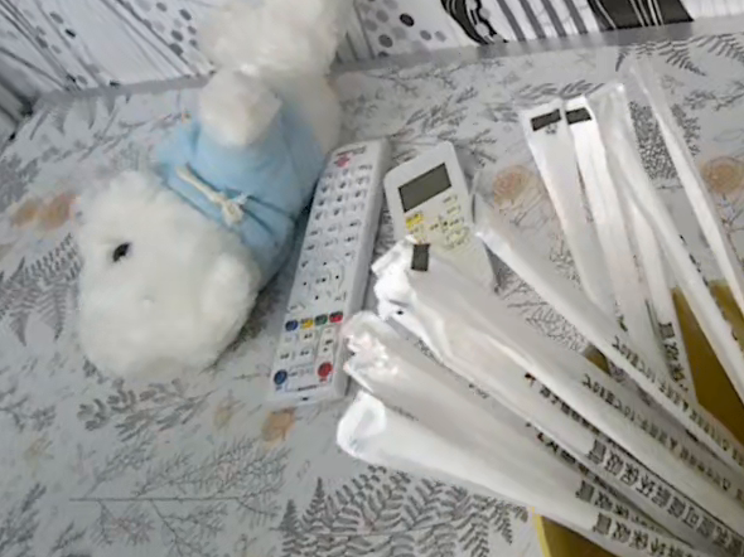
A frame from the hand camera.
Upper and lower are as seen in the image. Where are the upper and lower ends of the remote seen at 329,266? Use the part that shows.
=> 363,134 and 294,406
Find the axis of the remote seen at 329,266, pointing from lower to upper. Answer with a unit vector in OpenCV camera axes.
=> [0.18, -0.86, 0.47]
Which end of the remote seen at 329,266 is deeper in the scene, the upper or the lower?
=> Upper
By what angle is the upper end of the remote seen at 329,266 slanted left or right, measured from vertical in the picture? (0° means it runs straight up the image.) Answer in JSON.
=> {"direction": "right", "degrees": 14}
